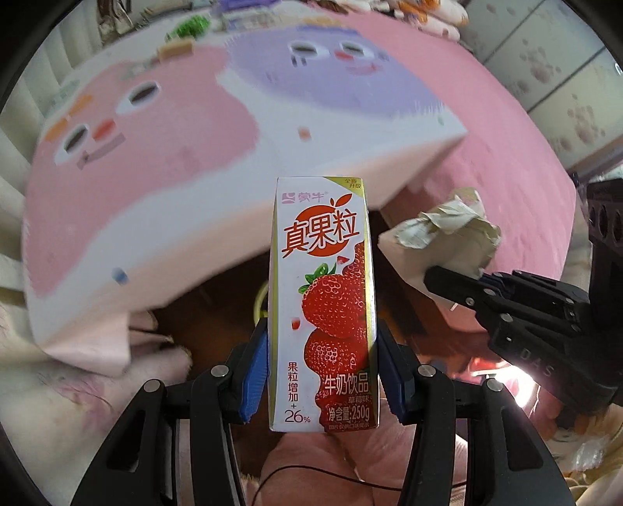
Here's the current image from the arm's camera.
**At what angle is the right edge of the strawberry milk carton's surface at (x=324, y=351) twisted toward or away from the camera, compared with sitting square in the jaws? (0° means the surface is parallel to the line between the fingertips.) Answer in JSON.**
{"direction": "away", "degrees": 2}

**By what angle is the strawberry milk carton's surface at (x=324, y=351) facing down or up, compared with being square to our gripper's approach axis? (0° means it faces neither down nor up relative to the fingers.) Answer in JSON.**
{"direction": "up", "degrees": 34}

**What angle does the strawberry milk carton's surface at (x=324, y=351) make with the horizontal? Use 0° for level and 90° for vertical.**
13°.

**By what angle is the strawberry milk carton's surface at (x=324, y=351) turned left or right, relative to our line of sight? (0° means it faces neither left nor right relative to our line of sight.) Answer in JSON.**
{"direction": "right", "degrees": 3}

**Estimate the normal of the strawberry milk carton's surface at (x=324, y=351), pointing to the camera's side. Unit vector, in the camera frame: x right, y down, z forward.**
x=0.01, y=-0.37, z=-0.93

